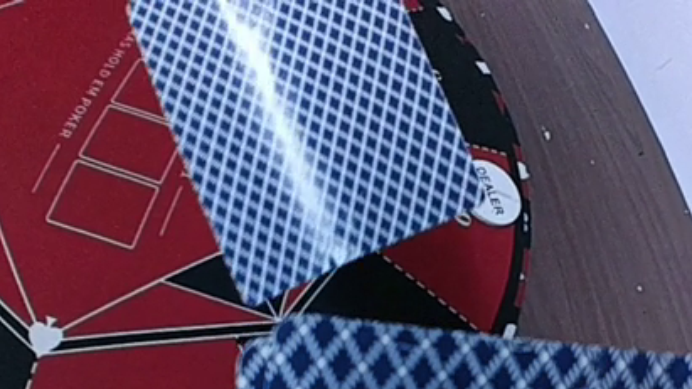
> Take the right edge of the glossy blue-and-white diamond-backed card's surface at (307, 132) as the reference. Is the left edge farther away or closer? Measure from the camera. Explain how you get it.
Normal (right, down, forward): (-0.11, -0.07, -0.99)
Result: Farther away.
